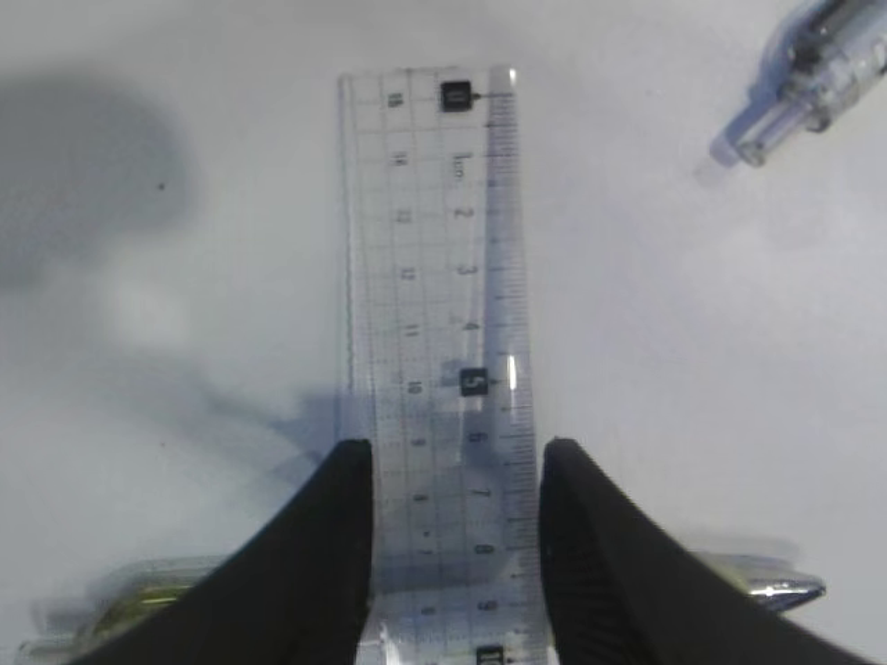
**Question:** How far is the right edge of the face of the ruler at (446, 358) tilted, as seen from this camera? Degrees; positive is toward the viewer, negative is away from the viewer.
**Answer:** -3

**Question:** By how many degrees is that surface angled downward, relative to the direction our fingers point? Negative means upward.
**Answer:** -14

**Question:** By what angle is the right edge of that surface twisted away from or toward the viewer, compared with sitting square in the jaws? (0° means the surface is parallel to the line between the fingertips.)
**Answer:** 3 deg away.

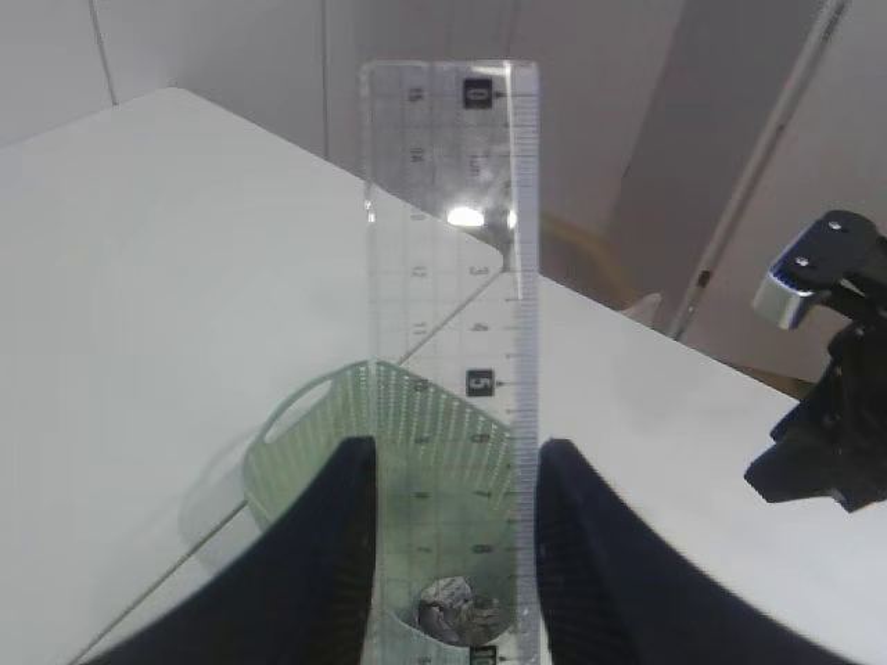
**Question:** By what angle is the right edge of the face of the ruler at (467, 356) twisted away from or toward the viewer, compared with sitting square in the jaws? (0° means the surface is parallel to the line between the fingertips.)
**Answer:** 3 deg away.

